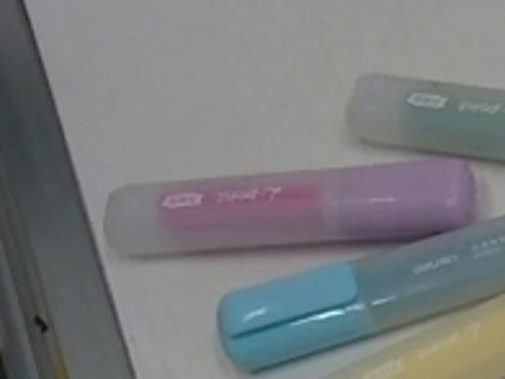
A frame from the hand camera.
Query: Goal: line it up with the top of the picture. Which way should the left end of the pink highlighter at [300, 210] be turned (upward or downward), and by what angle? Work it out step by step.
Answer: Ends: left [103, 227]; right [477, 194]
Result: Turn it upward by 5 deg
